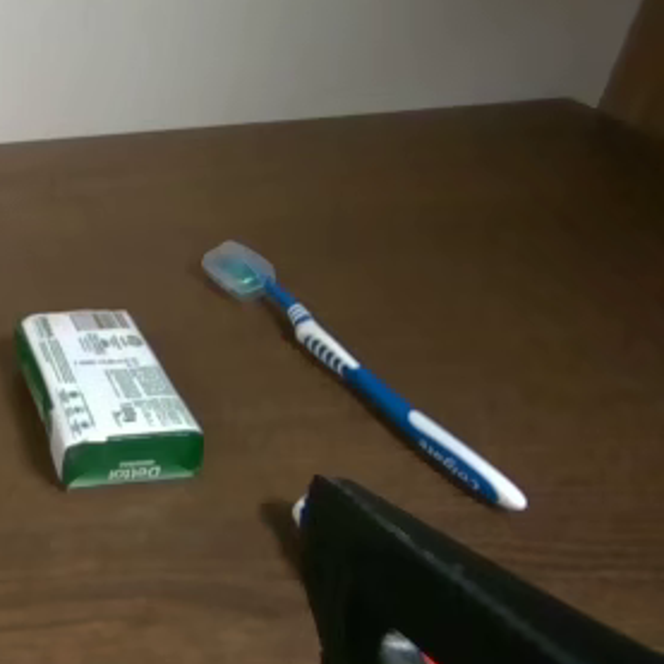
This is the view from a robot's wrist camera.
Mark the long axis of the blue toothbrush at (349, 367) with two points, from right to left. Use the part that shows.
(513, 516) and (215, 245)
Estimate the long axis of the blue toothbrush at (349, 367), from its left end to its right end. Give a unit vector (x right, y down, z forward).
x=0.56, y=0.56, z=-0.61
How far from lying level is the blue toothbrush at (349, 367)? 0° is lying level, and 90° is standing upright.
0 degrees
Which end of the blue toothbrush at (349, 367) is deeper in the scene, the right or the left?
the left end
